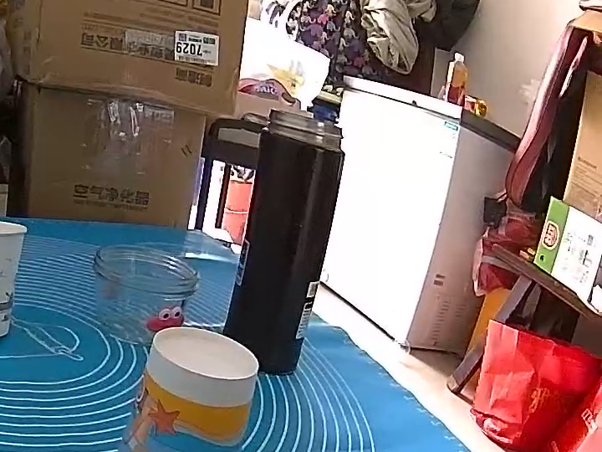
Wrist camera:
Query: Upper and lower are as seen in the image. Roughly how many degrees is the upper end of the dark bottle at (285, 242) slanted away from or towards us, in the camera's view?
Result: Towards us by 10 degrees
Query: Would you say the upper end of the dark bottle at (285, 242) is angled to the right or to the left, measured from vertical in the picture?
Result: To the right
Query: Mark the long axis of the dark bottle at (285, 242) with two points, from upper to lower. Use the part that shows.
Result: (303, 113) and (258, 370)
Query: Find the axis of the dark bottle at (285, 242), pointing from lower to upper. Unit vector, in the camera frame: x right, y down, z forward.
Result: (0.22, -0.97, -0.13)
